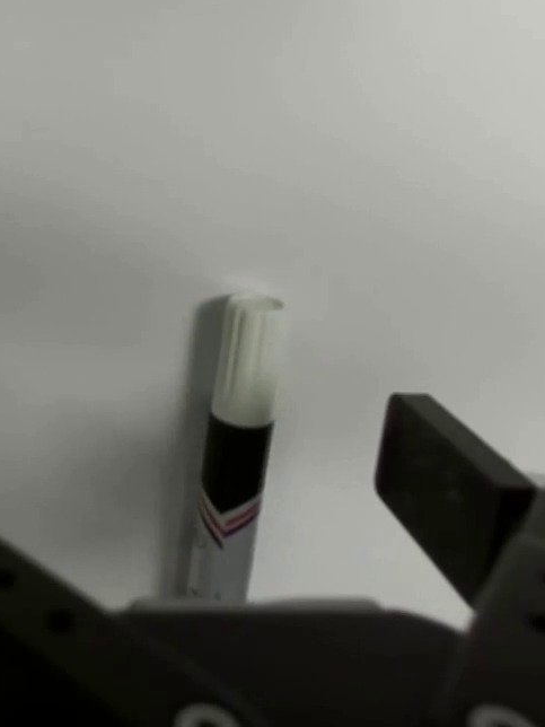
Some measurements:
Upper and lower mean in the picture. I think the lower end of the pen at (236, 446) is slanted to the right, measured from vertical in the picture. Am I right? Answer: No
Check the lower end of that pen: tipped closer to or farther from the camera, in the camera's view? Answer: Farther
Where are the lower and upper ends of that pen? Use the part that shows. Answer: (213, 602) and (259, 295)
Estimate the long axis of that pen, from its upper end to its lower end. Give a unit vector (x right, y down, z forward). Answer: x=-0.15, y=0.93, z=0.33
